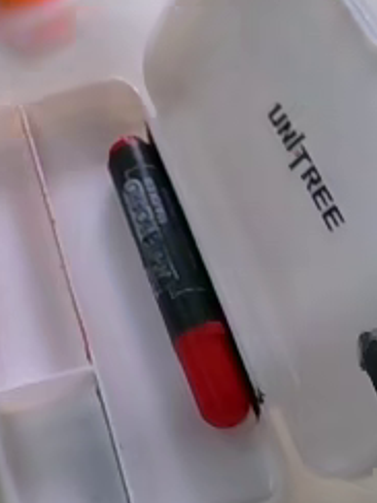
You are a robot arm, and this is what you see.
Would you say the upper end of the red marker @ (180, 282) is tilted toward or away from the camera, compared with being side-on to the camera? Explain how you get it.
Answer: Ends: upper (122, 139); lower (237, 424)
Axis, lower to upper (right, down, forward): x=-0.33, y=-0.77, z=0.54
Result: away from the camera
